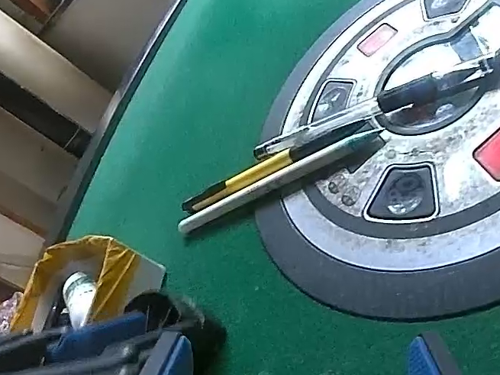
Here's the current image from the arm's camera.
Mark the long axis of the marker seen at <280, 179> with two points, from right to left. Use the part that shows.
<382, 130> and <178, 229>
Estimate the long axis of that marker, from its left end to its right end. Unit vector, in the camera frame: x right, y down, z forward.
(0.74, -0.37, -0.57)
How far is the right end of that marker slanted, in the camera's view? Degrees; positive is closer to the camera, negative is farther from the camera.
33
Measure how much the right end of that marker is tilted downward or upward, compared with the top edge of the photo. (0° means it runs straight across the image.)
Upward by 26°.
